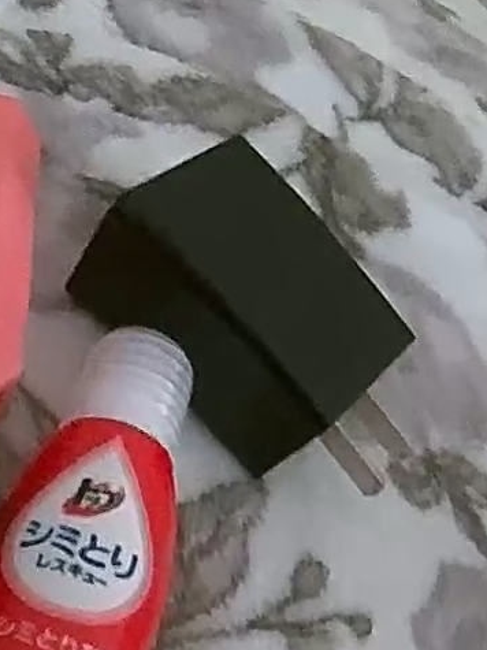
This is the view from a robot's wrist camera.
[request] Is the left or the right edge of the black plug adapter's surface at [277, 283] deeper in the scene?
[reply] right
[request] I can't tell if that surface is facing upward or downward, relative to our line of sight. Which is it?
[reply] up
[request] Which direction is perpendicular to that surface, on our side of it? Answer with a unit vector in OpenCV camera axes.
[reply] x=0.52, y=-0.47, z=-0.72
